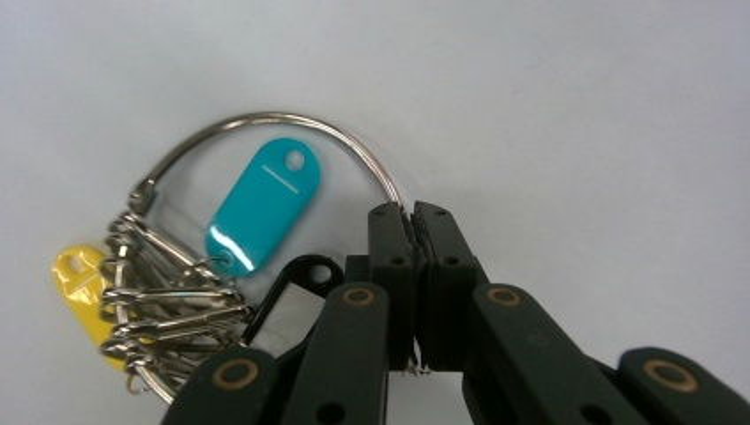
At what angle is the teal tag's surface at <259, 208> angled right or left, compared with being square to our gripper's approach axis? Right by 2 deg
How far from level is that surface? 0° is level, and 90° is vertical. 8 deg
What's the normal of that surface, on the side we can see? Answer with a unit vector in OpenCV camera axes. (0.04, 0.06, -1.00)
